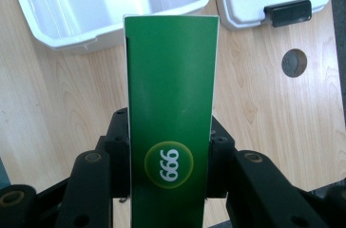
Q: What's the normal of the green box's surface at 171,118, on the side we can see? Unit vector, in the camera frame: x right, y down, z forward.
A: [0.13, 0.24, -0.96]
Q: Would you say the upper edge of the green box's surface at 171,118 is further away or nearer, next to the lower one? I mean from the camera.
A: Nearer
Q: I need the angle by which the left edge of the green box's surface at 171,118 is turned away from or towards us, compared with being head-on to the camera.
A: Towards by 7 deg
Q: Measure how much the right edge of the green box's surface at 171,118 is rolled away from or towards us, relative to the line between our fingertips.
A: Towards by 1 deg
